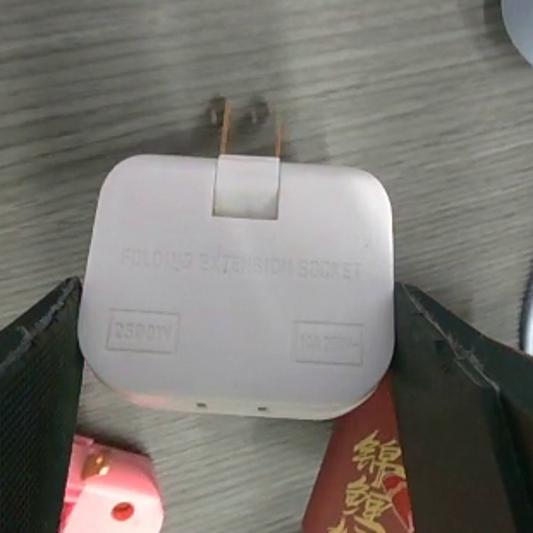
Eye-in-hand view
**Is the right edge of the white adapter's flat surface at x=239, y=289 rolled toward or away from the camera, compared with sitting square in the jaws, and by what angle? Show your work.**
Normal (right, down, forward): x=0.05, y=-0.33, z=-0.94
Line between the fingertips: x=1.00, y=0.00, z=0.02
Result: Away by 2 degrees.

